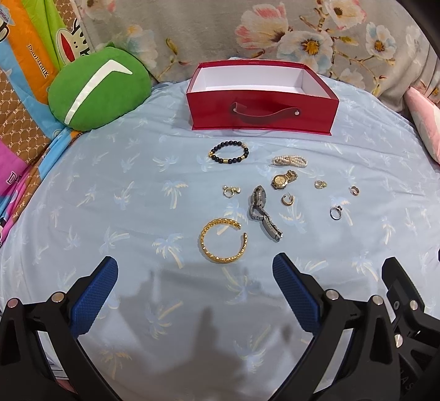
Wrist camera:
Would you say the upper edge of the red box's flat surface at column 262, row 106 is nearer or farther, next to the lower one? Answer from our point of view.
nearer
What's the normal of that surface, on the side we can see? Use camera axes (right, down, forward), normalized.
x=-0.08, y=0.84, z=-0.54
